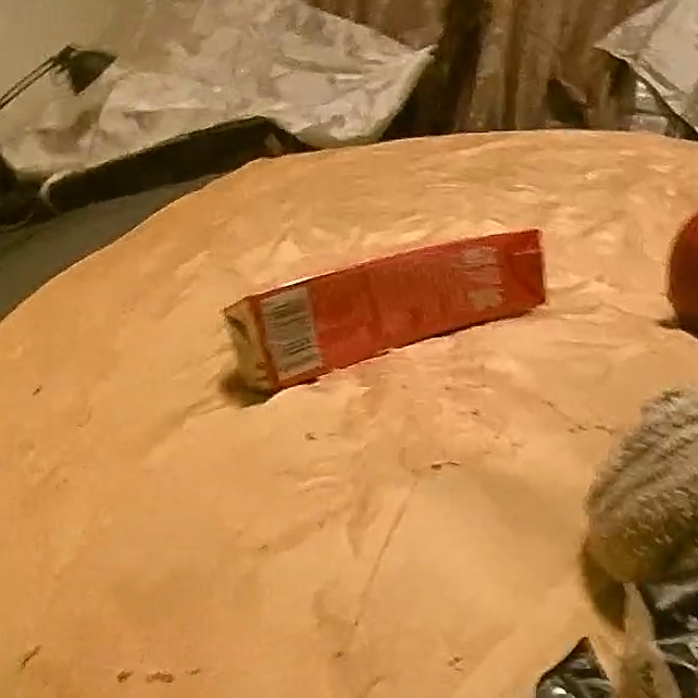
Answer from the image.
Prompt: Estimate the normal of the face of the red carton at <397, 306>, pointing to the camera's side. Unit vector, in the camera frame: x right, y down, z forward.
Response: (0.32, 0.00, -0.95)

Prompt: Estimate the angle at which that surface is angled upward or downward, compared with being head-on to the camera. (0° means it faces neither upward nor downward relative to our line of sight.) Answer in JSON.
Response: {"direction": "up", "degrees": 3}

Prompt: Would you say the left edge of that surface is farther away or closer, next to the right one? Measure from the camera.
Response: Closer.

